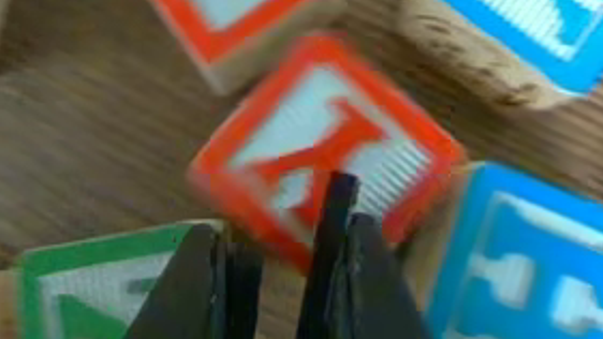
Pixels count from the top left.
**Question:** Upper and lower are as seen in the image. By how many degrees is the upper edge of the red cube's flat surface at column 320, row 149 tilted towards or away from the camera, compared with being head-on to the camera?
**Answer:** Away by 5°

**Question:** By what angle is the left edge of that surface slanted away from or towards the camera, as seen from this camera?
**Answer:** Towards by 2°

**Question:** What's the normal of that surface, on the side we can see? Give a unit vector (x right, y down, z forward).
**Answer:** x=0.00, y=-0.05, z=-1.00

